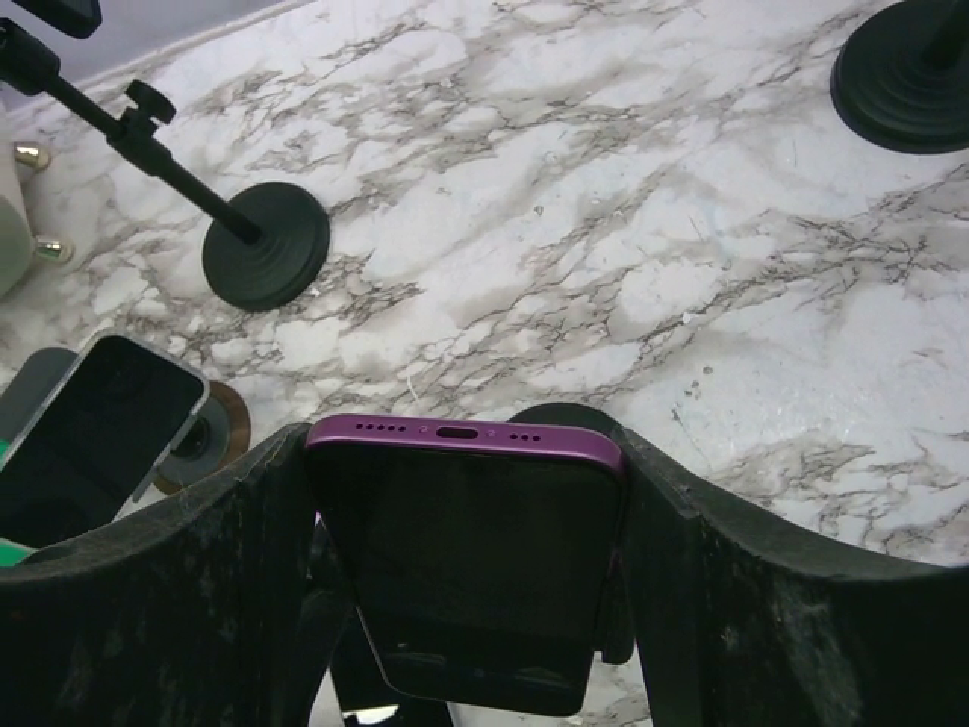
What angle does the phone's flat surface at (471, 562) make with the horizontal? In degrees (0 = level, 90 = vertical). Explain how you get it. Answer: Normal (right, down, forward): [-0.14, 0.58, -0.80]
Up: [-0.26, -0.27, -0.93]
Result: 52 degrees
